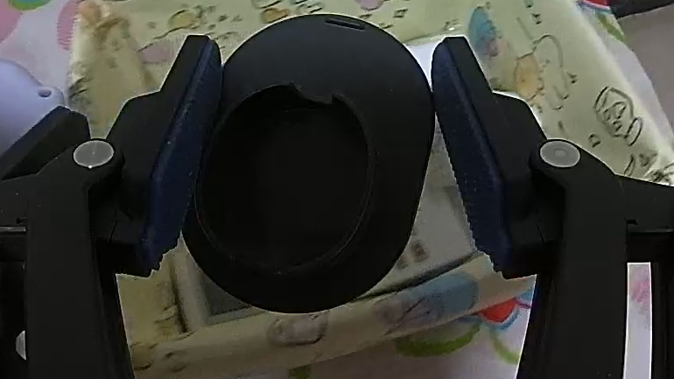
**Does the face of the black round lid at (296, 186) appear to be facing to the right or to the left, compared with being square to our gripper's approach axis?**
left

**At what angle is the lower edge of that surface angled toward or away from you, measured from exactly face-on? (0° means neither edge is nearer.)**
toward by 1 degree

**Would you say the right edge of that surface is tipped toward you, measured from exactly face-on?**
yes

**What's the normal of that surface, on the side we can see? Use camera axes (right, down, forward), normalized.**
(-0.08, -0.01, -1.00)

